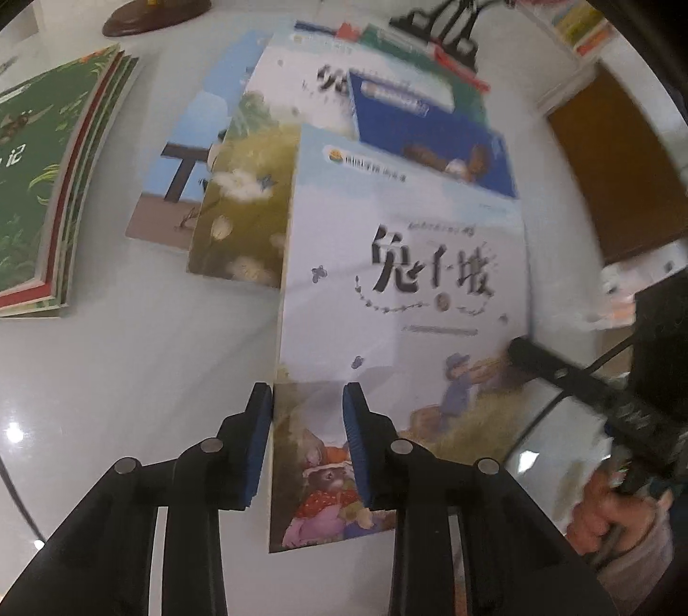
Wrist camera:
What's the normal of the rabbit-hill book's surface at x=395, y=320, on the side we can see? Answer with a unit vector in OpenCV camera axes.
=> (0.37, -0.05, -0.93)
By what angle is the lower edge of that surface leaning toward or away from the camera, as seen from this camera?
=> 1° toward.
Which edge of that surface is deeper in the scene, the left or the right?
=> Right.
